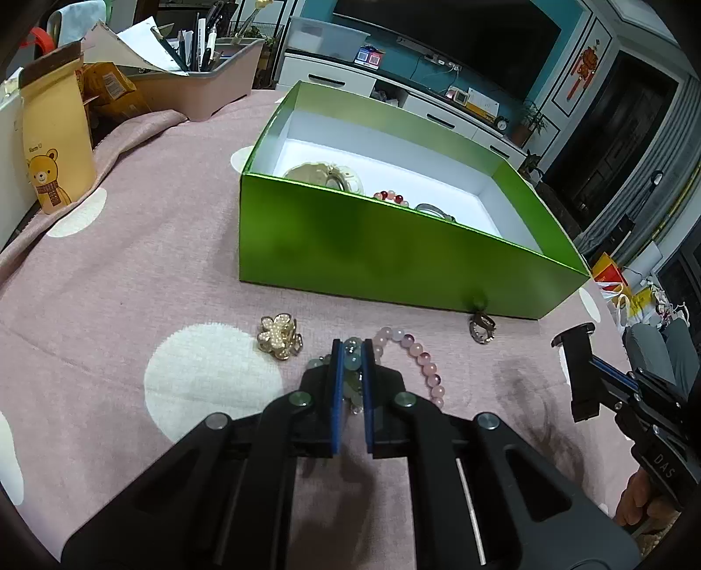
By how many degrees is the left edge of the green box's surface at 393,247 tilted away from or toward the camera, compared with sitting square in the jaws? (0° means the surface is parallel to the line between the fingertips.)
2 degrees toward
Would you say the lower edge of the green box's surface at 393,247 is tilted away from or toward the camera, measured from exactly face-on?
away
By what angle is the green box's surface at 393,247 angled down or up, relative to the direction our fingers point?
37 degrees down
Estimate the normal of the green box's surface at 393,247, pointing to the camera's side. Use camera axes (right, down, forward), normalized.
x=0.05, y=0.81, z=-0.59
